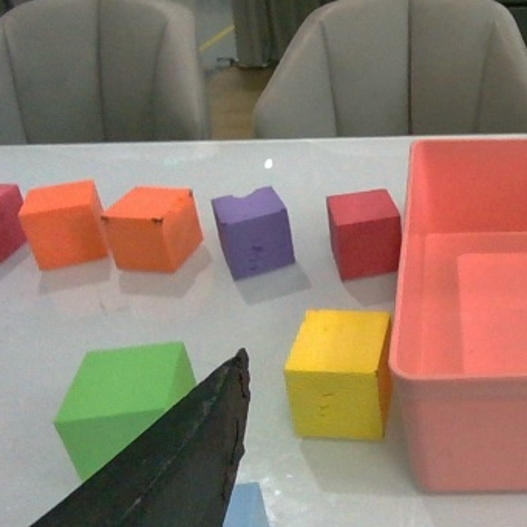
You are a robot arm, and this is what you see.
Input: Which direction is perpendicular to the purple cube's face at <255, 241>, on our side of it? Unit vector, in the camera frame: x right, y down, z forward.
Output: [0.26, 0.55, -0.79]
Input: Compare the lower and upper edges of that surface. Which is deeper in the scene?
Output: lower
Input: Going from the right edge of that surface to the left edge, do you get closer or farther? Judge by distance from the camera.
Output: closer
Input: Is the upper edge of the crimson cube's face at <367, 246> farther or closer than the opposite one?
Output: closer
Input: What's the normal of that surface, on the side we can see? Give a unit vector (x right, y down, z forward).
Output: [0.04, 0.57, -0.82]
